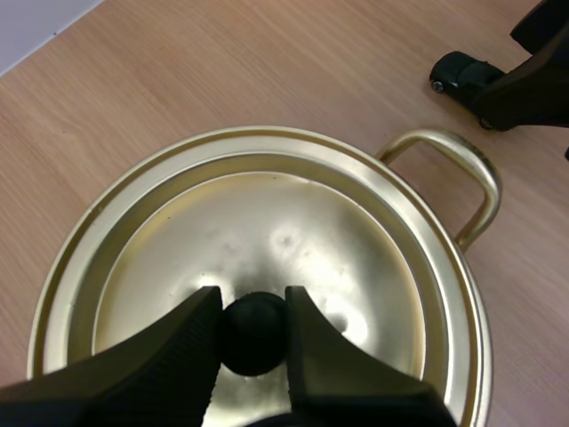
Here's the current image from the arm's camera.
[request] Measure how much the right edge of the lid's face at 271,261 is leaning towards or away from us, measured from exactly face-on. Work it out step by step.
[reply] Normal (right, down, forward): x=-0.03, y=-0.16, z=-0.99
Result: 4 deg towards us
